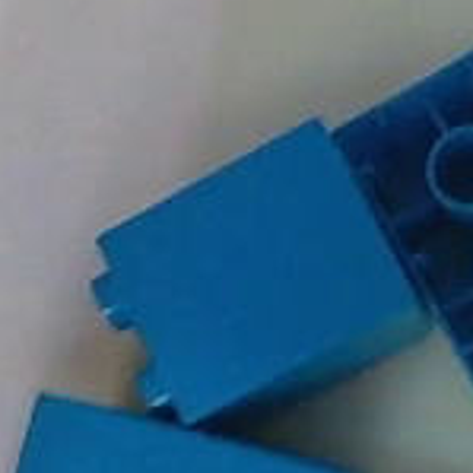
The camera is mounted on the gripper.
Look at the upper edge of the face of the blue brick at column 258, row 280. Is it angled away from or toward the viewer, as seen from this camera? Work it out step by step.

Normal (right, down, forward): (-0.24, -0.22, -0.95)
Result: away

